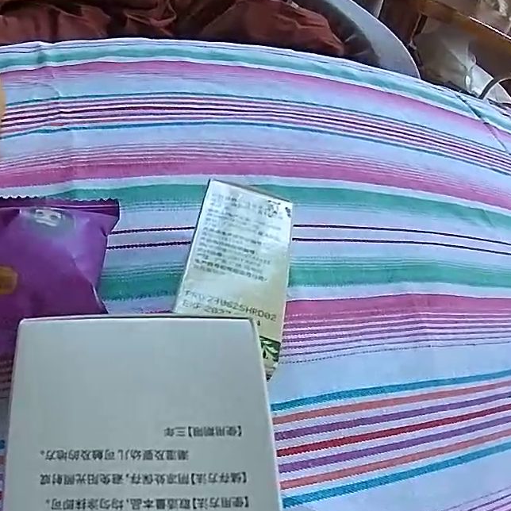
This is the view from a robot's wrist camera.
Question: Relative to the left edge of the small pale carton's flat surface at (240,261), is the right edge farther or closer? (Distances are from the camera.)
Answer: Farther

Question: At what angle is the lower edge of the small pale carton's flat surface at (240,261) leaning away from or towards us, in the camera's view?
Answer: Towards by 43 degrees

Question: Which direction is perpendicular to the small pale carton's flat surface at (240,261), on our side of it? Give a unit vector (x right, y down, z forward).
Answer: (0.26, -0.67, -0.69)

